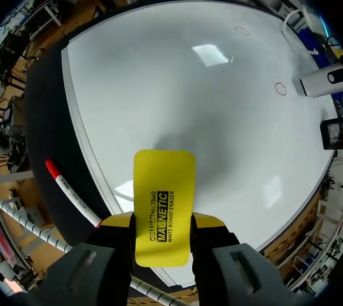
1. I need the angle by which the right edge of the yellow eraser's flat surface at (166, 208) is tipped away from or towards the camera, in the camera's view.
away by 3 deg
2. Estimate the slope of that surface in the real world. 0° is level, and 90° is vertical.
10 deg
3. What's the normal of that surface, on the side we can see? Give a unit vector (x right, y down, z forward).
(0.09, -0.16, -0.98)
